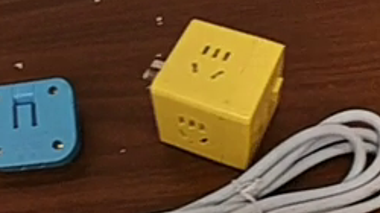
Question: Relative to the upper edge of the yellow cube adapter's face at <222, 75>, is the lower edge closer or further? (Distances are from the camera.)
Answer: closer

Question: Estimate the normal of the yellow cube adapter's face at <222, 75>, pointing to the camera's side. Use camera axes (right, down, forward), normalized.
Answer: (-0.07, -0.57, -0.82)

